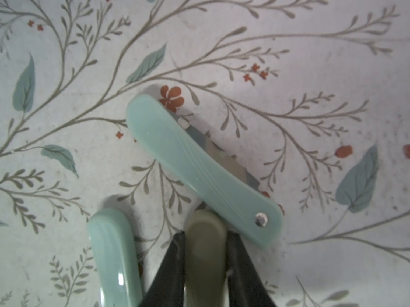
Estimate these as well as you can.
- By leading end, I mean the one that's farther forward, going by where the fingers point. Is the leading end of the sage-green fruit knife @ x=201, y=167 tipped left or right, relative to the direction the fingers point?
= left
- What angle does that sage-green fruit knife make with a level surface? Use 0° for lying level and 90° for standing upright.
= 1°
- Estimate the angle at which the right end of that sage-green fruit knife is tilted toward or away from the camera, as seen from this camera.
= 2° toward
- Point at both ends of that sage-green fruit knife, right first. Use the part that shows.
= x=277, y=234 and x=129, y=103
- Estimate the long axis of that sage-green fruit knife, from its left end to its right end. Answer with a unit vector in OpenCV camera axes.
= [0.77, 0.63, -0.06]
